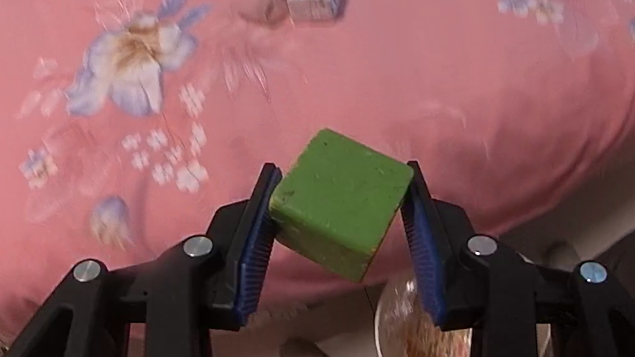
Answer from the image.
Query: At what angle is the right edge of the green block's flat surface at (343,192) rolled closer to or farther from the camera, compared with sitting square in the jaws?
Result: Farther from the camera by 5 deg.
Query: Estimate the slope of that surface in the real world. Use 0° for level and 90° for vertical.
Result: 15 deg.
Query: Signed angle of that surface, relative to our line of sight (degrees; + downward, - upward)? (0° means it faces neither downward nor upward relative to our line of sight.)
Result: -27
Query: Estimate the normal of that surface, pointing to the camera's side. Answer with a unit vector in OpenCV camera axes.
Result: x=0.05, y=-0.49, z=-0.87
